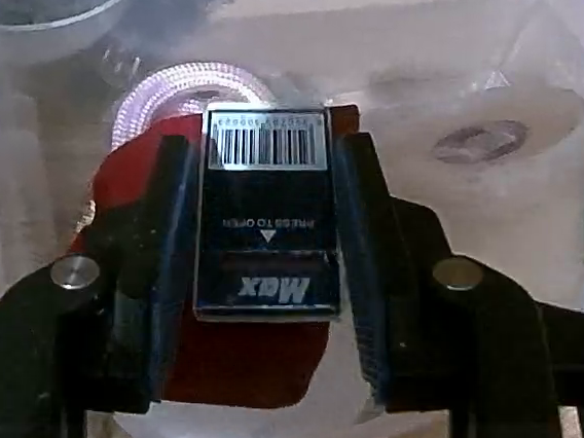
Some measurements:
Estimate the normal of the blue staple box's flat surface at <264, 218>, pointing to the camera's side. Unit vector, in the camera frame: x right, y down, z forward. [0.04, -0.30, -0.95]
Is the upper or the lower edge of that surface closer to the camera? Lower.
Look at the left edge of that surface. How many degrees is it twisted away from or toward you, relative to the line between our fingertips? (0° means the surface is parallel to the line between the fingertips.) 0°.
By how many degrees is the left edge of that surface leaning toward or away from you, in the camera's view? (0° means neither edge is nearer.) 0°.
